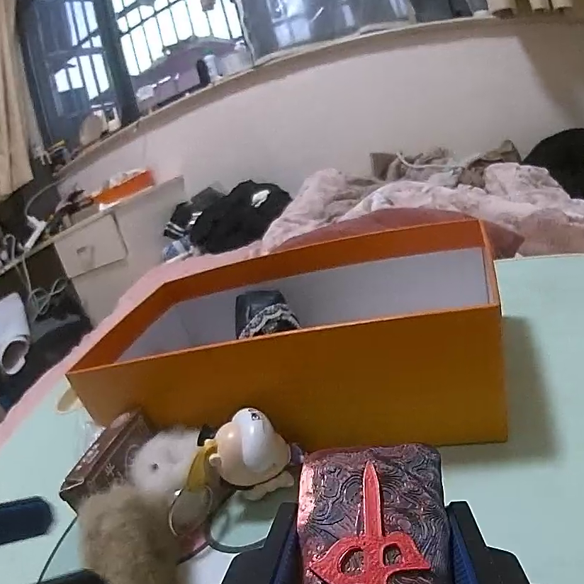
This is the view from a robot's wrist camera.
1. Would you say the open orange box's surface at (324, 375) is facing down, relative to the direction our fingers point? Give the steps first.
Normal (right, down, forward): (-0.30, 0.42, -0.86)
Fingers: (0.18, -0.01, 0.98)
Result: Yes
